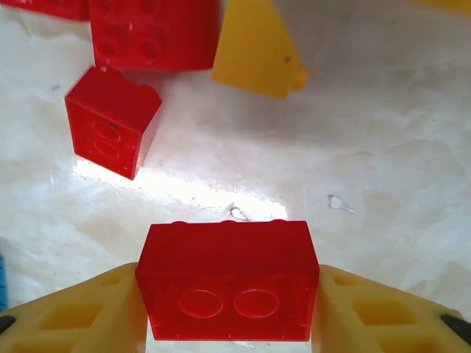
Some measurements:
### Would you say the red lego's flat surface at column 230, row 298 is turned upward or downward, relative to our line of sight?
downward

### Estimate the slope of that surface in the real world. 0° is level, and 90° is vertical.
5°

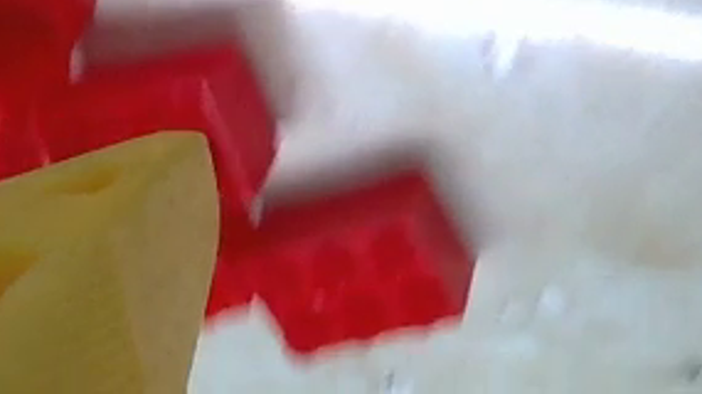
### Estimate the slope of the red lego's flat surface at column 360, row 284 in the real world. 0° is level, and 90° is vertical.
4°

